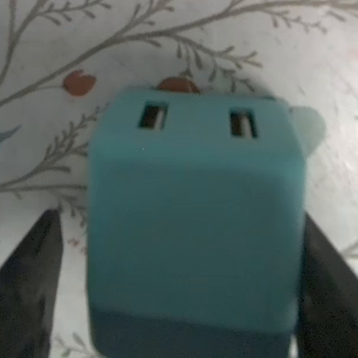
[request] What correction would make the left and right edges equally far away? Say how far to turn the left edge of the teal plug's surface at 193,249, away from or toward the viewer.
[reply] turn it 3 deg toward the viewer
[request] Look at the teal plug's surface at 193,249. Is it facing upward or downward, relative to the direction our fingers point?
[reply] up
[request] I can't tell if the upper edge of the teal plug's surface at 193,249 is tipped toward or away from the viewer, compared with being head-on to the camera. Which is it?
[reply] toward
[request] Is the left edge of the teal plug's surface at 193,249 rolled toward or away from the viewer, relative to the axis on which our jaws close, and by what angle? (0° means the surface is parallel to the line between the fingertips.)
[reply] 6 deg away
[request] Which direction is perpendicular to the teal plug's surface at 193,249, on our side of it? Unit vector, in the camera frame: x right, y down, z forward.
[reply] x=-0.07, y=0.52, z=-0.85
